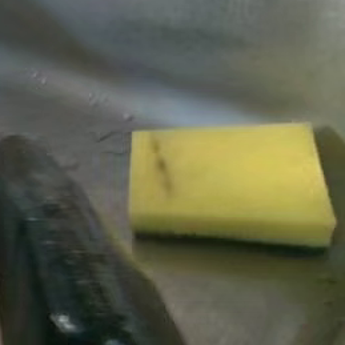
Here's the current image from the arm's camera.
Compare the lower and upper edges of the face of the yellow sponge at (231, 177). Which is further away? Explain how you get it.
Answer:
Normal (right, down, forward): [-0.11, -0.59, -0.80]
Result: Upper.
